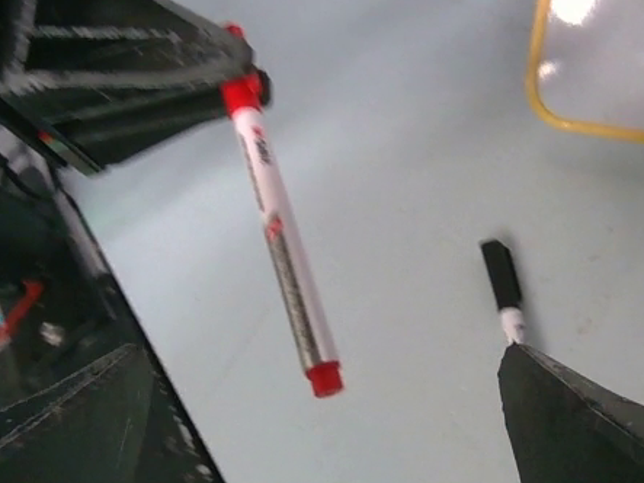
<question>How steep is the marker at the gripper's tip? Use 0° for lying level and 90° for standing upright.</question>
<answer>9 degrees</answer>
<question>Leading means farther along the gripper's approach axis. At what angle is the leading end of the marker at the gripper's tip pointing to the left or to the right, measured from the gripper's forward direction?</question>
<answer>16 degrees left</answer>
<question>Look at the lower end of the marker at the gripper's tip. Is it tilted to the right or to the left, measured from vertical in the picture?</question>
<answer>right</answer>
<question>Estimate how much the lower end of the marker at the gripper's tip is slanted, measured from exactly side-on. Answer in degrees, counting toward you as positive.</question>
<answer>33</answer>
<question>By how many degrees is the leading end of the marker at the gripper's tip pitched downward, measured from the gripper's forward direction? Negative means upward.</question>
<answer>-13</answer>
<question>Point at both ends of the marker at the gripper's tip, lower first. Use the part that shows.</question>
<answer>x=329, y=396 and x=235, y=78</answer>
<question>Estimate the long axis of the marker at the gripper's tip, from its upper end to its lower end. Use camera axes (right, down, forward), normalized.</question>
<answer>x=0.27, y=0.83, z=-0.49</answer>
